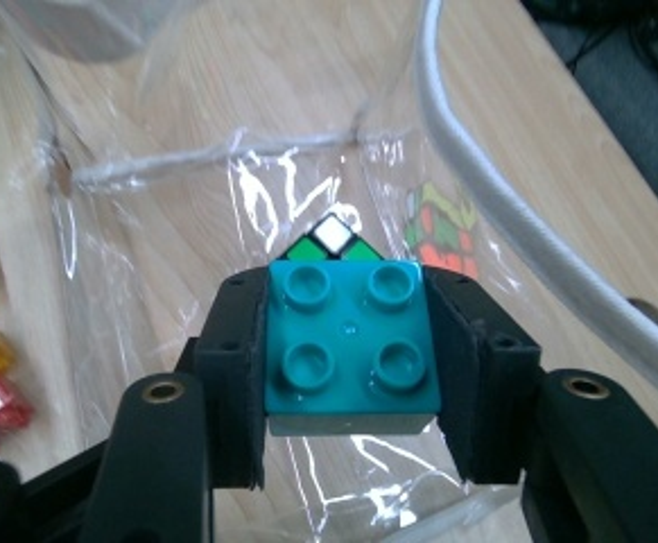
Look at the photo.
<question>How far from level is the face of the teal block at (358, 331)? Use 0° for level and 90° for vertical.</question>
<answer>14°</answer>
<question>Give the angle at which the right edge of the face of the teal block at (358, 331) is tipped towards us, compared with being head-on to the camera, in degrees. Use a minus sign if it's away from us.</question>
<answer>-7</answer>
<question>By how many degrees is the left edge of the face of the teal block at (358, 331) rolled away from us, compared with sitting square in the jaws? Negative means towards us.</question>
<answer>-1</answer>
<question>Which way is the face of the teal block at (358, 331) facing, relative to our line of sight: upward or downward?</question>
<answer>Up</answer>
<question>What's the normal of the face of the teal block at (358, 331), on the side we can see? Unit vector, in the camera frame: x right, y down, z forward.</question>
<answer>(0.06, -0.53, -0.85)</answer>
